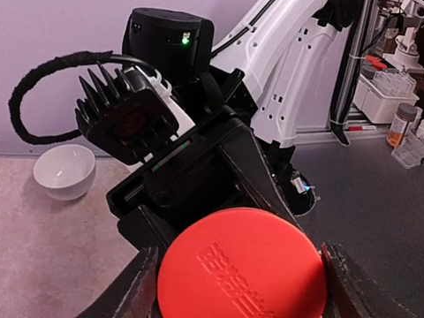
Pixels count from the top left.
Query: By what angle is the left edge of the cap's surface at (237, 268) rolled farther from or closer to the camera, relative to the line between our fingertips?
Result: 1 degree farther
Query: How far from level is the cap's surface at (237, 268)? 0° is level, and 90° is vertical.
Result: 37 degrees
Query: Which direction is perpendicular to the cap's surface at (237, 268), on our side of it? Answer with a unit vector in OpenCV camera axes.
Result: (-0.11, -0.21, -0.97)
